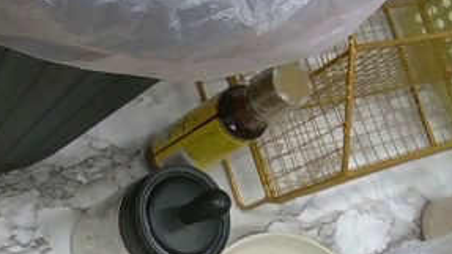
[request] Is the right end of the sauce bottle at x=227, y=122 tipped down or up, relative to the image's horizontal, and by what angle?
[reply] Up by 29 degrees.
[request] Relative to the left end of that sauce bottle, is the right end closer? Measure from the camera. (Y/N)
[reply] Y
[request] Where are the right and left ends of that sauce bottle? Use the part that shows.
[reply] x=308, y=76 and x=150, y=166
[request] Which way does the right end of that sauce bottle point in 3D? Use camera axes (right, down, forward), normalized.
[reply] (0.60, -0.33, -0.73)
